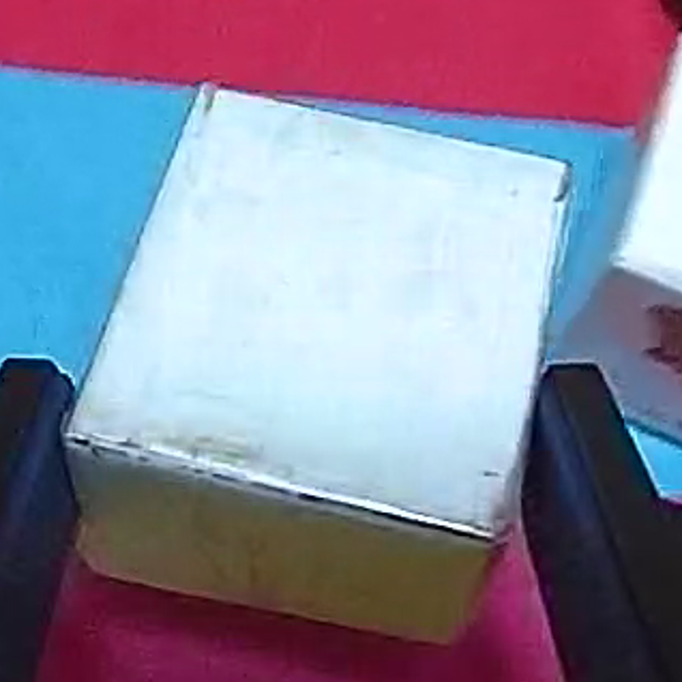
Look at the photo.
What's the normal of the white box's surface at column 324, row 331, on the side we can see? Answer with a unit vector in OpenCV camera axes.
x=0.12, y=-0.40, z=-0.91
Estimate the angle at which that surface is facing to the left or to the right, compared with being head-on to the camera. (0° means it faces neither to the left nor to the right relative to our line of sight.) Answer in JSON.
{"direction": "right", "degrees": 7}
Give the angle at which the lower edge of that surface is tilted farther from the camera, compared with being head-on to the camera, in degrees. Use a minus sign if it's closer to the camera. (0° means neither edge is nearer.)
-24
